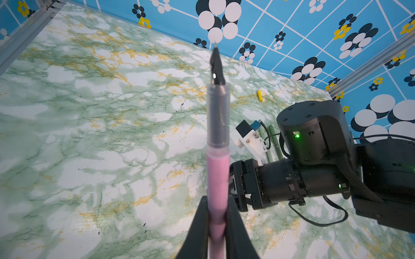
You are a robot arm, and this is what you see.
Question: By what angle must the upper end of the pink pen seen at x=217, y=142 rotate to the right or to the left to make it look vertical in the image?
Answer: 0 degrees

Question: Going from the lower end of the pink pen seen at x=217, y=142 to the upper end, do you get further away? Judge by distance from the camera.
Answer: Nope

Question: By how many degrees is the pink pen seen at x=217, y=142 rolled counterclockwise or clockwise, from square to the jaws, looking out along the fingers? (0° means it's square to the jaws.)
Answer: 0 degrees

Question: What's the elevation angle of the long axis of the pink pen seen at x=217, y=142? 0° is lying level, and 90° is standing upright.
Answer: 43 degrees

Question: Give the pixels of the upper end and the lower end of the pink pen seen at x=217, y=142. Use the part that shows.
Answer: x=218, y=45 and x=217, y=258

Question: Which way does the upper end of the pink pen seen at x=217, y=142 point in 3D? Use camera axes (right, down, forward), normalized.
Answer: x=-0.02, y=-0.95, z=-0.32

